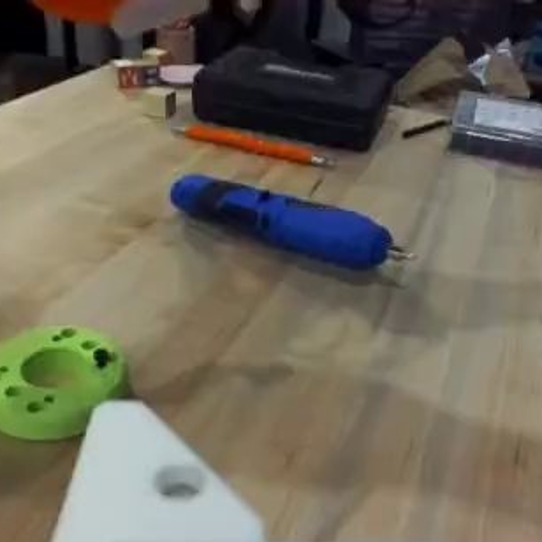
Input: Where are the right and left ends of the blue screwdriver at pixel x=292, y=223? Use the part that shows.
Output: x=412, y=259 and x=172, y=188
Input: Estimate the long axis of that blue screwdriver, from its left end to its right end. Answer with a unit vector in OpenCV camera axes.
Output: [0.88, 0.29, -0.37]
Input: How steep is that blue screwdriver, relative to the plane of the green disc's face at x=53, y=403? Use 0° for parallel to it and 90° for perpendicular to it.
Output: 2 degrees
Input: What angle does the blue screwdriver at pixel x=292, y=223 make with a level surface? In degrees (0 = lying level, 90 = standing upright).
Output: 2 degrees
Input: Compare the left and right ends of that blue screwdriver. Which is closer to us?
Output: Right
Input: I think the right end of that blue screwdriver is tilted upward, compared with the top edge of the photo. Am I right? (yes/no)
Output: No
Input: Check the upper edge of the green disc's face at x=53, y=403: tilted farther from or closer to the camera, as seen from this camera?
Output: Farther
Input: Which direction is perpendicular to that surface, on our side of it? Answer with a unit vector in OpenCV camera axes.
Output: [0.09, -0.84, -0.53]
